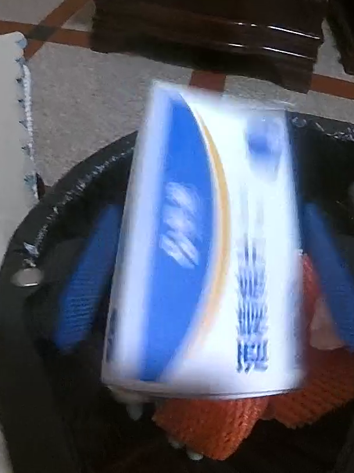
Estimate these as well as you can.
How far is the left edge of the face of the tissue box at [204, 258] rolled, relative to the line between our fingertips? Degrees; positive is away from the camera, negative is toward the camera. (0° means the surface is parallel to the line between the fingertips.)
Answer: -5
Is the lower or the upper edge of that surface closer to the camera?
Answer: the lower edge
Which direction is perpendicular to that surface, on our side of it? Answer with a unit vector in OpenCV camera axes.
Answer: [0.02, -0.30, -0.95]
